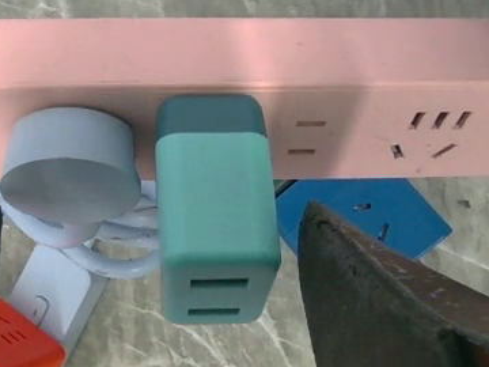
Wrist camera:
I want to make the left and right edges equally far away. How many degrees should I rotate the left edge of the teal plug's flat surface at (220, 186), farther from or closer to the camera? turn it farther from the camera by 4 degrees
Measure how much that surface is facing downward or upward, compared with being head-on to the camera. upward by 27 degrees
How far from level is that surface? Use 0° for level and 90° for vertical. 32 degrees
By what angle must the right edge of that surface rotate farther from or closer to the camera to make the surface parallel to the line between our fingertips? 0 degrees
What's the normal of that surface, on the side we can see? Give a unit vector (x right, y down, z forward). [0.10, -0.46, -0.88]
